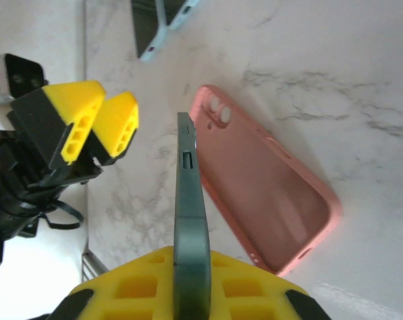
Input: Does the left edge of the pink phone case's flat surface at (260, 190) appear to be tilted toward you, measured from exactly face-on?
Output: Nope
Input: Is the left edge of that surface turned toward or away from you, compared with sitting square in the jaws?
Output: Away
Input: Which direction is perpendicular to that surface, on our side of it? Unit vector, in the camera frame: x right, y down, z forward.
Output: (-0.81, 0.00, -0.58)
